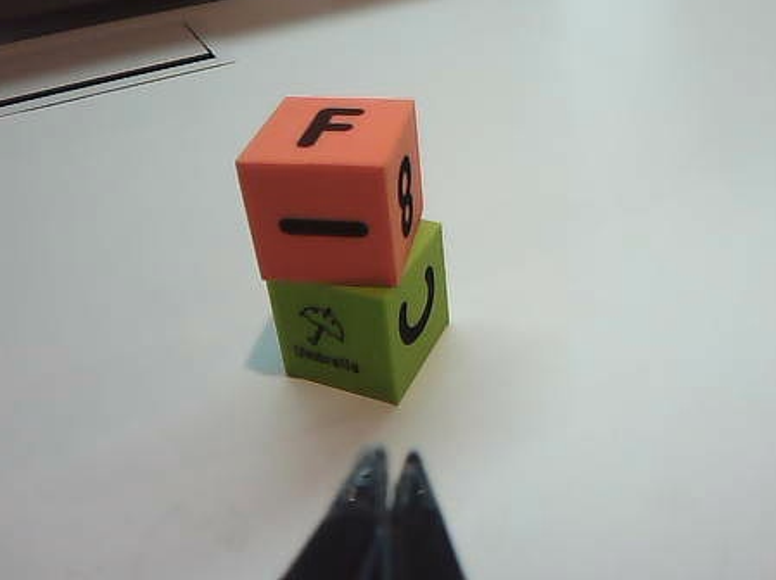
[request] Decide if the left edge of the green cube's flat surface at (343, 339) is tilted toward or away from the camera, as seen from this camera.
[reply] Away
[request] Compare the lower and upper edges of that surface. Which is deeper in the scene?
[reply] Lower
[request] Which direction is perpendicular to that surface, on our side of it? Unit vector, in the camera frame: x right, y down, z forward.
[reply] [-0.45, 0.59, -0.67]
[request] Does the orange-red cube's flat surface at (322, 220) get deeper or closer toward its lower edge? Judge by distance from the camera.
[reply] Deeper
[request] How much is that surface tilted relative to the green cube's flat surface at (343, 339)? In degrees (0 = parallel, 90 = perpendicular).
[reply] 15°
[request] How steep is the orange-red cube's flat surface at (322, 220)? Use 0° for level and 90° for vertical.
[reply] 89°
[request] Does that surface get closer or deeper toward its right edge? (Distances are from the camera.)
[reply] Closer
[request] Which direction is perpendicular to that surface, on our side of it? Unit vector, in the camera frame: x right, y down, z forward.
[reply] [-0.21, 0.62, -0.76]
